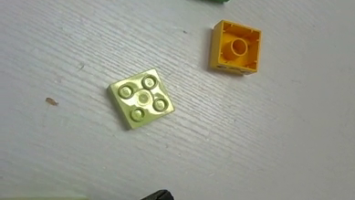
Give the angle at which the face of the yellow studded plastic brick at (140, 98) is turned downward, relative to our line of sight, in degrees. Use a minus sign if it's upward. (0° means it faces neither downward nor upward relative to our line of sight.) -5
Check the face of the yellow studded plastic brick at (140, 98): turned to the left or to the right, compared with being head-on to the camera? to the right
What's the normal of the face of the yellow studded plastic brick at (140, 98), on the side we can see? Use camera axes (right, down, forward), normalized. (0.24, -0.08, -0.97)
